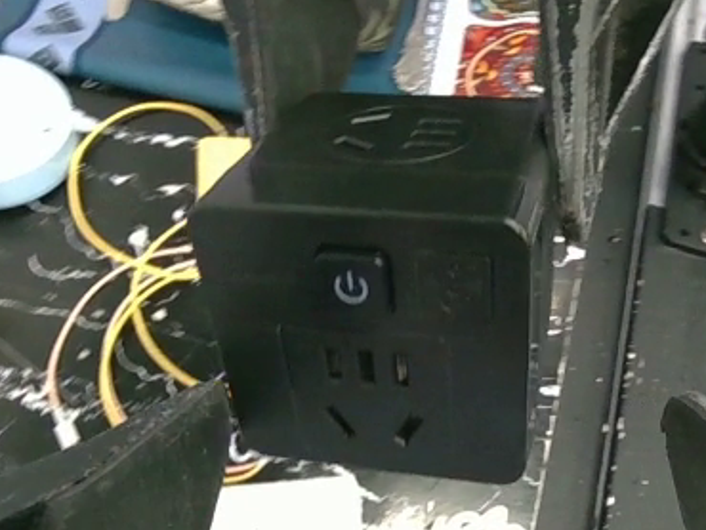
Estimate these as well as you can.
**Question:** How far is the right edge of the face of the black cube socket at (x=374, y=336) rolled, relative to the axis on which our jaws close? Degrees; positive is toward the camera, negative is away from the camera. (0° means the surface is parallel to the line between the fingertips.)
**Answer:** 10

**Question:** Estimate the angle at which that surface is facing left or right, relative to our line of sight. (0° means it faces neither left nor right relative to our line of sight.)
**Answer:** 20° left

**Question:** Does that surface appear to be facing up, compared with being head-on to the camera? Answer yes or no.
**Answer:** No

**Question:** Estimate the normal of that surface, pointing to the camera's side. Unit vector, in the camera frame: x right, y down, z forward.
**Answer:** x=-0.30, y=0.50, z=-0.81

